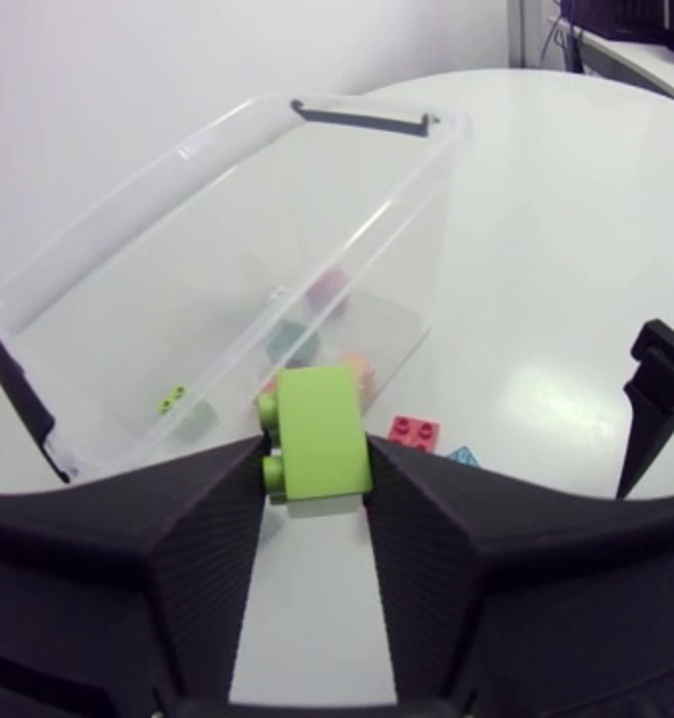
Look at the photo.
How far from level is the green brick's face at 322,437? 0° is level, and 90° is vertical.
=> 21 degrees
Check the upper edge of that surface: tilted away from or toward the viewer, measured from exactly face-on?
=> Away
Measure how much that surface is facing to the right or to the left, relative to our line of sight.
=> 2 degrees right
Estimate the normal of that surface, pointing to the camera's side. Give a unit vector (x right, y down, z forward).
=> [0.06, -0.36, -0.93]
